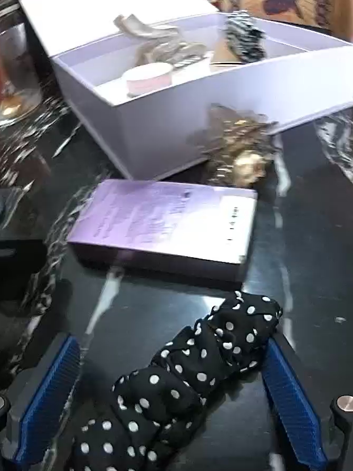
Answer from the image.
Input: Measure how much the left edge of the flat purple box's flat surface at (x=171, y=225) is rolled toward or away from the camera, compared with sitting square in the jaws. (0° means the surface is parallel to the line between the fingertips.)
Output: 10° away
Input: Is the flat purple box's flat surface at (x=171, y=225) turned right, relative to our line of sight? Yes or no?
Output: no
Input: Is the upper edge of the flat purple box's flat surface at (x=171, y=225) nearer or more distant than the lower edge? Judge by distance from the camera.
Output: more distant
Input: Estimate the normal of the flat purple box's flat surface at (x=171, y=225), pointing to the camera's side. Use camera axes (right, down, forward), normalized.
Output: (-0.15, -0.66, -0.73)
